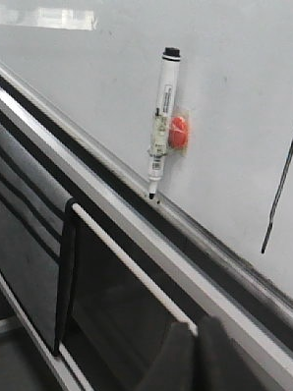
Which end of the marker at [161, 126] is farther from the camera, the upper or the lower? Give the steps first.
Ends: lower [151, 199]; upper [172, 47]
Axis, upper to lower (right, down, forward): (-0.12, 0.90, 0.41)
Result: lower
